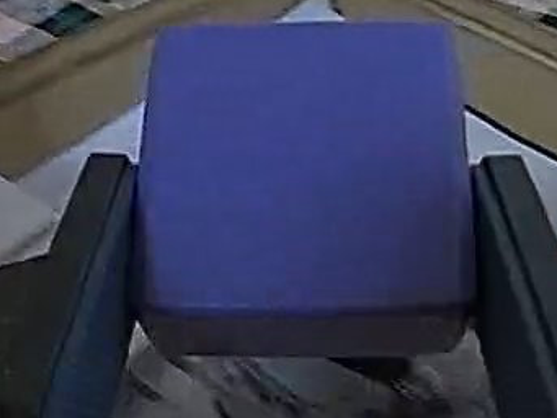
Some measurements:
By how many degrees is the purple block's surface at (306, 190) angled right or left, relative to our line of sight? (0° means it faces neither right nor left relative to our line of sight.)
2 degrees left
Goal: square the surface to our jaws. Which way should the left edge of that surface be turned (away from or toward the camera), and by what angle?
turn it 2 degrees toward the camera
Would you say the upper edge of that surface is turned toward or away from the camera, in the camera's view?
away
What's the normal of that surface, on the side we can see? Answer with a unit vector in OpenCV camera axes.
(-0.05, -0.41, -0.91)
